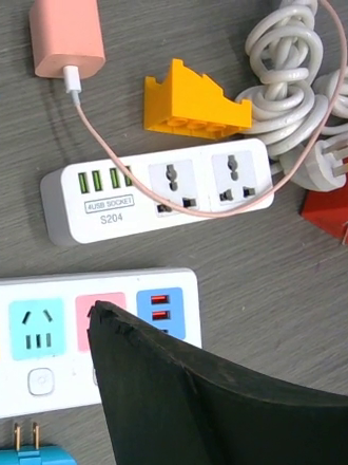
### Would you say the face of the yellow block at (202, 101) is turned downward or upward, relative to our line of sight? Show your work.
Normal (right, down, forward): (0.61, -0.07, -0.79)
Result: up

